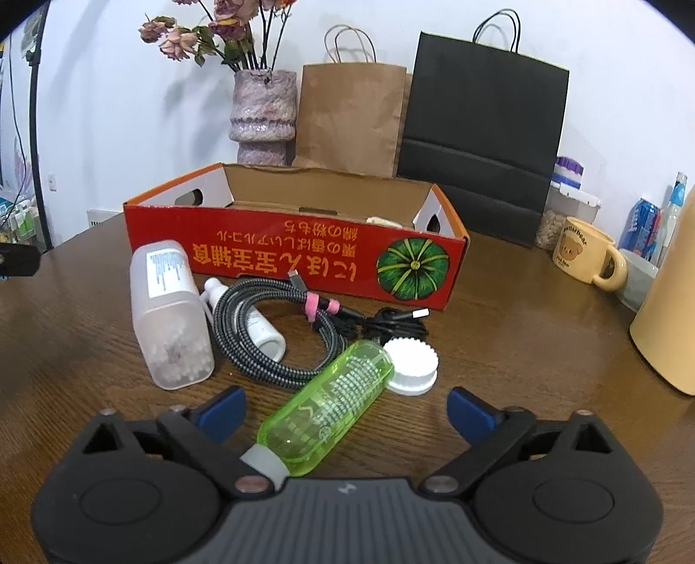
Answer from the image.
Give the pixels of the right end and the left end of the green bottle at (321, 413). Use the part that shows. (384, 349) and (256, 474)
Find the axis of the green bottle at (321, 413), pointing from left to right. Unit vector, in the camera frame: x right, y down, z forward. x=0.59, y=-0.41, z=0.69
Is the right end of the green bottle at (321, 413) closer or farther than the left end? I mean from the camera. Farther
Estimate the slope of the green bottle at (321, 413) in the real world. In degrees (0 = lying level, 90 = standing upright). 4 degrees
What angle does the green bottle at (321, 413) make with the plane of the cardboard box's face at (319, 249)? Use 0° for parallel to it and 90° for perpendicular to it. 61 degrees
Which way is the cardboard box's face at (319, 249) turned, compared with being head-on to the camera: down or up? Down
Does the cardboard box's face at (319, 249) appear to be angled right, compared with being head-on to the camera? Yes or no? No
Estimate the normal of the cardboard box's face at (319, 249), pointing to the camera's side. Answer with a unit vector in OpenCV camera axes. x=-0.13, y=0.52, z=-0.85
